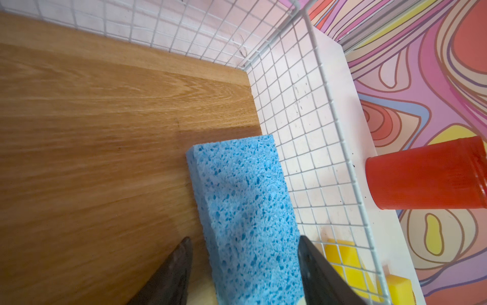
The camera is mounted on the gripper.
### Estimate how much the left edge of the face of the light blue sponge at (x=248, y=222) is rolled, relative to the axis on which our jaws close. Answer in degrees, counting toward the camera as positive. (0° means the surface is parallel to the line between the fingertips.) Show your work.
Normal (right, down, forward): [0.60, -0.23, -0.76]
Line between the fingertips: [1.00, 0.00, 0.00]
Result: 37

